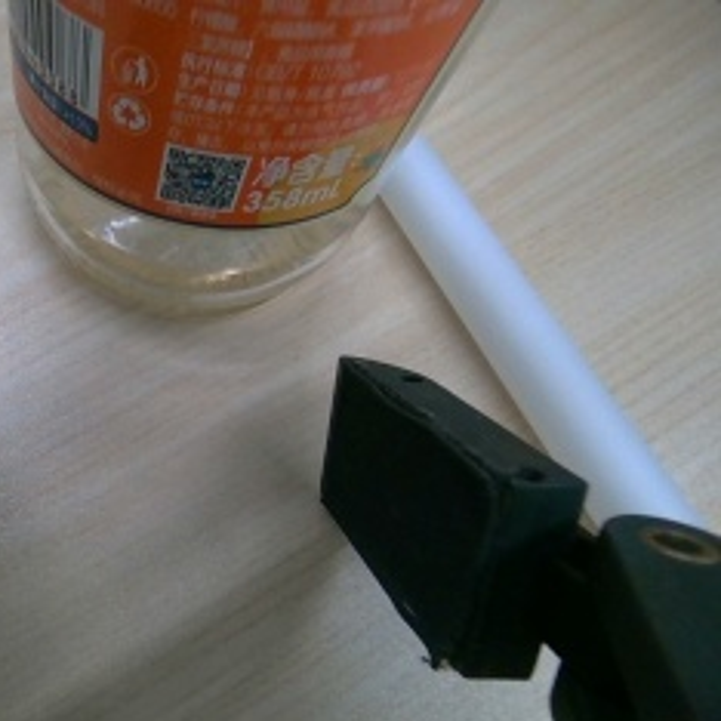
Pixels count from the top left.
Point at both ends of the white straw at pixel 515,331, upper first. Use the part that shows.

390,155 and 662,538

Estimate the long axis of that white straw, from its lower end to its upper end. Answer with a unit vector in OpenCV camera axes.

x=-0.47, y=-0.85, z=0.23

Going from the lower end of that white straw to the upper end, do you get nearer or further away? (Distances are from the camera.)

Further away.

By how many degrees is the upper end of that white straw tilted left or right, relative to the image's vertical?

35° left.

